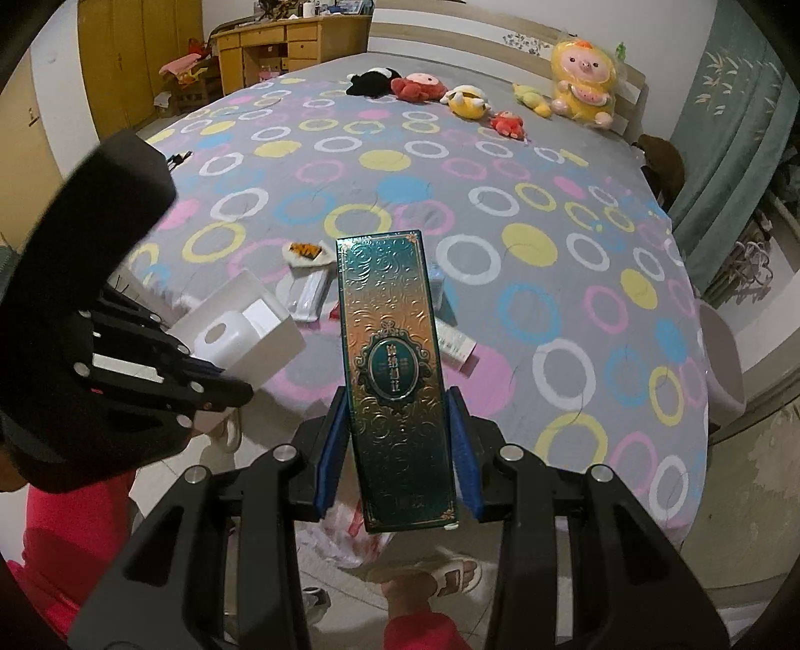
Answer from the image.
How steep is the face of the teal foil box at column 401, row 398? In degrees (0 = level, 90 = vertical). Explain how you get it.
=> Normal (right, down, forward): (-0.01, -0.23, -0.97)
Up: (0.11, -0.52, -0.84)
Result: 20°
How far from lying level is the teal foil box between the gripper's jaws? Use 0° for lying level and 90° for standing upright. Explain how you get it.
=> Ends: upper column 376, row 234; lower column 415, row 530
Axis, lower to upper (right, down, forward): (-0.13, -0.96, 0.24)
Up: (0.11, -0.52, -0.84)
Result: 17°
